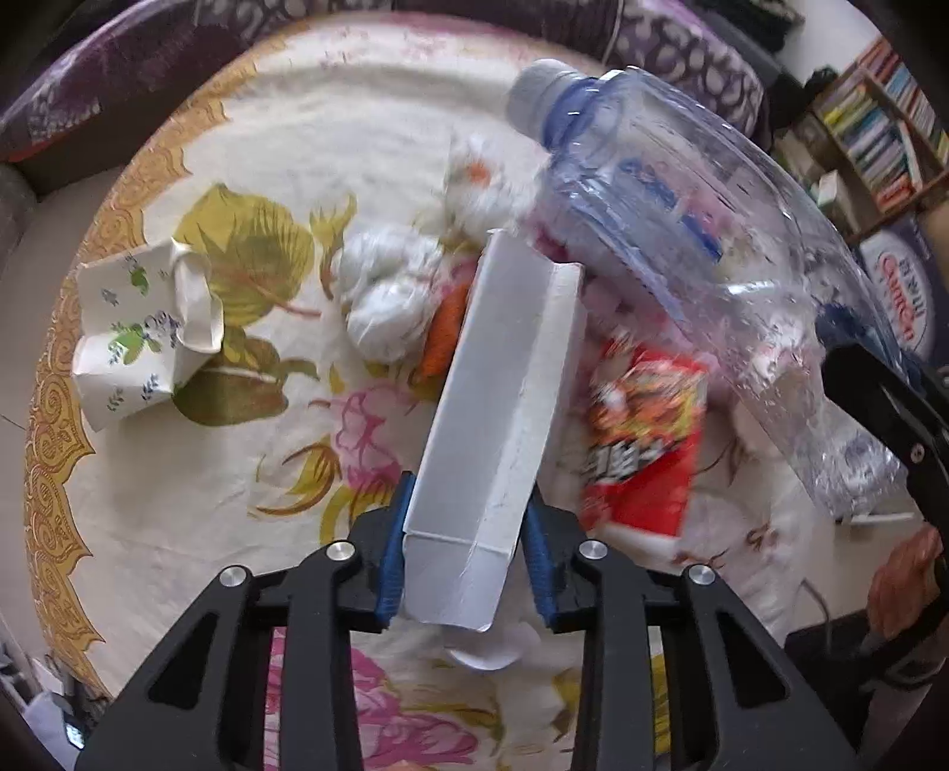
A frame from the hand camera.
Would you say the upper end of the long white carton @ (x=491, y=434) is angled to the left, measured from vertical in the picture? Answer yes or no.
no
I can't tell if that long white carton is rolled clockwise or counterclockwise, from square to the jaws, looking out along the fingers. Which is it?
CW
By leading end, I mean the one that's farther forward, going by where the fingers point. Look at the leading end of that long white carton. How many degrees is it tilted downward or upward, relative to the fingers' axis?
up by 58 degrees
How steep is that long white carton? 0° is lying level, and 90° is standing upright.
3 degrees
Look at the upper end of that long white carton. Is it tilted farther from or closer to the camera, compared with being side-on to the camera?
farther
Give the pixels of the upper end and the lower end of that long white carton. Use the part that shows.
(x=542, y=240) and (x=433, y=624)
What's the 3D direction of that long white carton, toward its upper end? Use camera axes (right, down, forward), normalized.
(0.28, -0.91, 0.31)
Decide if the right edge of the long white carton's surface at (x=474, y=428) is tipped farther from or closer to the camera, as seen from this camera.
farther
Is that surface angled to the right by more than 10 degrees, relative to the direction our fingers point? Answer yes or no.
yes
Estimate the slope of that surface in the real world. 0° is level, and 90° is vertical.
11 degrees
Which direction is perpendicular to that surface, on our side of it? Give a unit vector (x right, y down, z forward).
(0.38, -0.19, -0.91)
